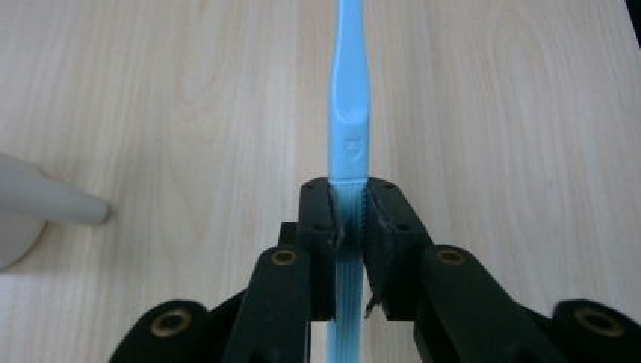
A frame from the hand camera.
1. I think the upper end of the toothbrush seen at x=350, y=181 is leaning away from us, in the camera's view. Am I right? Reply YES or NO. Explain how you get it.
Ends: upper x=350, y=0; lower x=349, y=362
Axis, lower to upper (right, down, forward): x=-0.01, y=-0.98, z=-0.18
Result: NO
